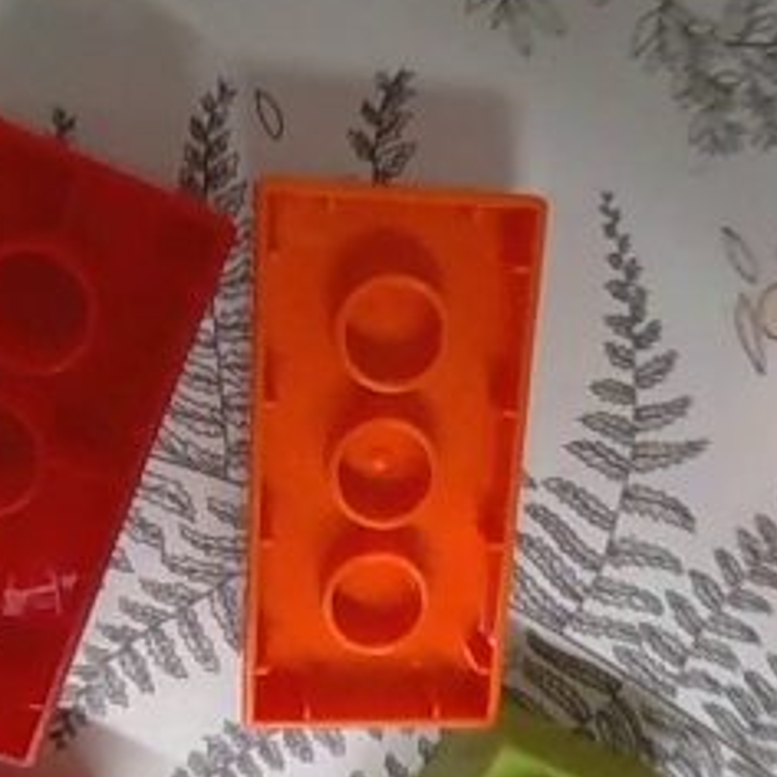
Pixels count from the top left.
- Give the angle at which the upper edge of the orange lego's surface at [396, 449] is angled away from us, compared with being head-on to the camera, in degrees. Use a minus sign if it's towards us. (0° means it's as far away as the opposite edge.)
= -14
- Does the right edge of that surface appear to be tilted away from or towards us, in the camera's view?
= Away.
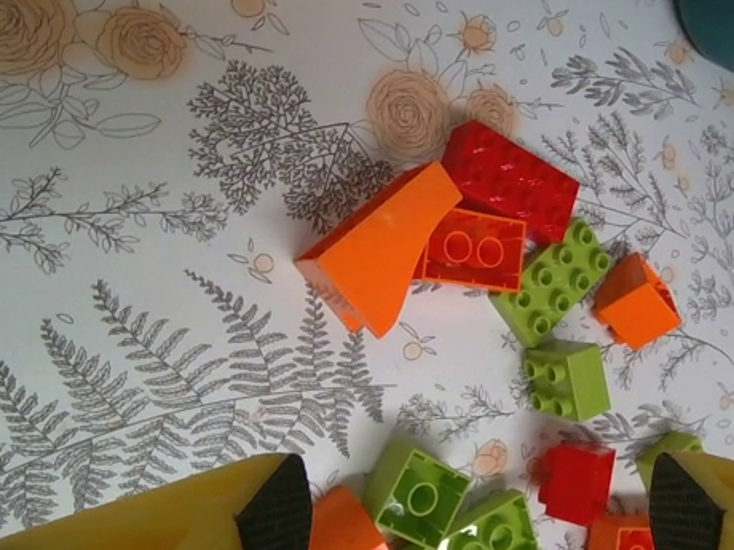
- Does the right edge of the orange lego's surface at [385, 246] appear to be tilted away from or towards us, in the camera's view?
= Away.
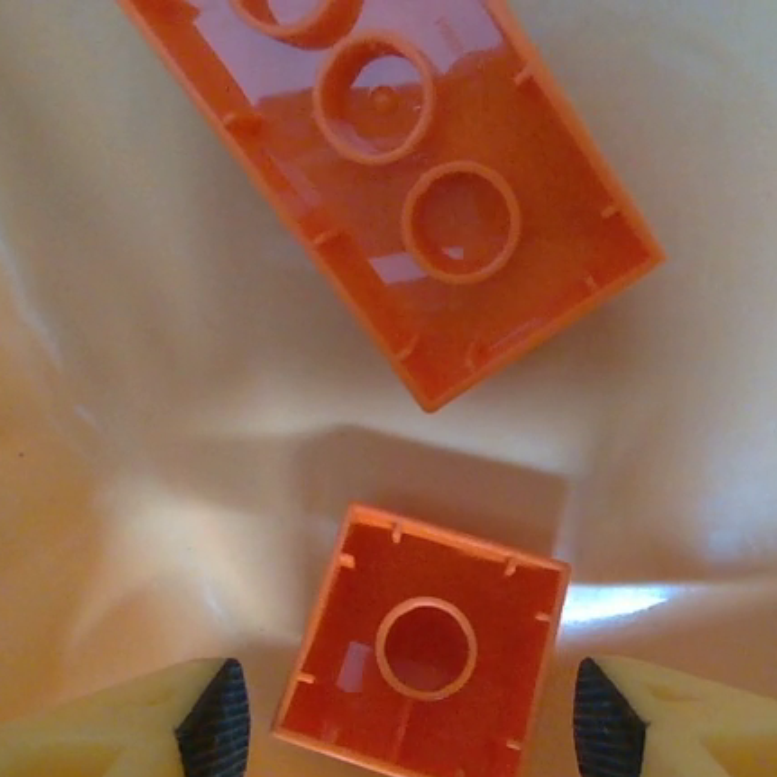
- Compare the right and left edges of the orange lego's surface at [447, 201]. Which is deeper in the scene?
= The left edge.
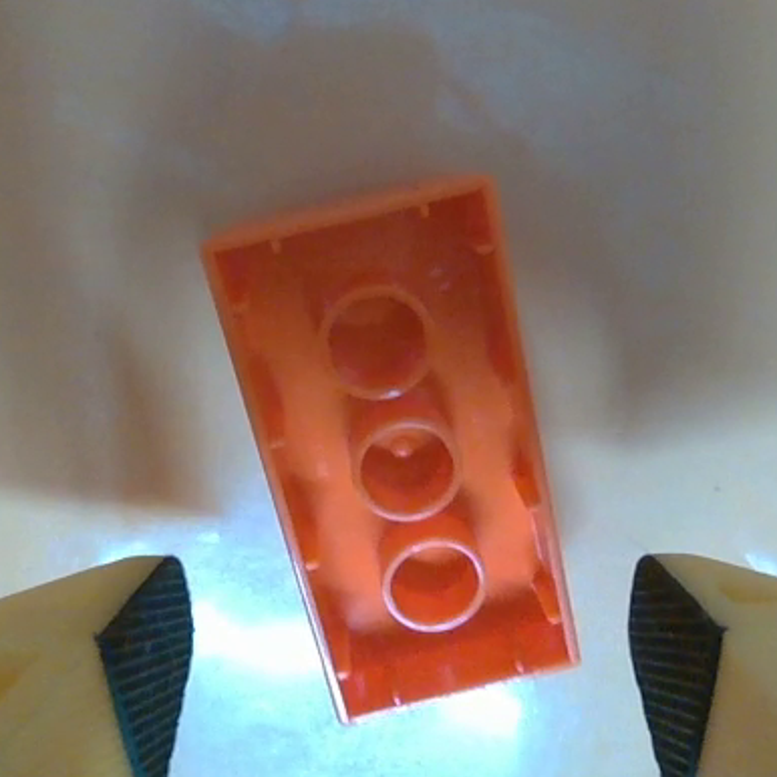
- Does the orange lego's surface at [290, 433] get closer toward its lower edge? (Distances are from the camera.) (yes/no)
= No.
